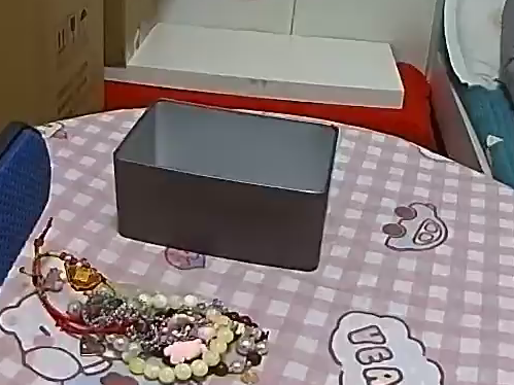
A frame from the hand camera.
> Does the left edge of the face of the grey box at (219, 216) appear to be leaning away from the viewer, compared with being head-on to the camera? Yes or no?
yes
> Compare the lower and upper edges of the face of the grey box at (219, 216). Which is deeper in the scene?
the lower edge
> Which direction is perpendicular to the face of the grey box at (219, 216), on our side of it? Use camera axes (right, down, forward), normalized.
x=-0.17, y=0.53, z=-0.83
